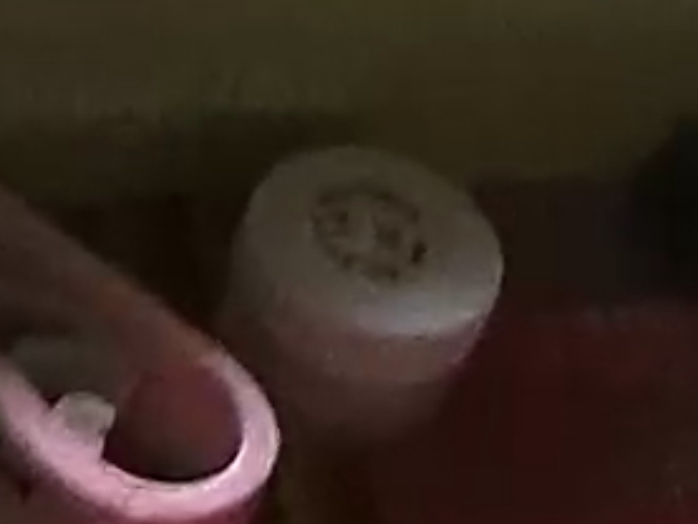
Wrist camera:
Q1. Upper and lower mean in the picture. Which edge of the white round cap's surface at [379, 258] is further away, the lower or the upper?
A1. Upper.

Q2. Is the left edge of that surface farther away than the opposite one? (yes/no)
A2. No.

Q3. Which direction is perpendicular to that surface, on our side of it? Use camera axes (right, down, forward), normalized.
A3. (0.29, -0.66, -0.70)

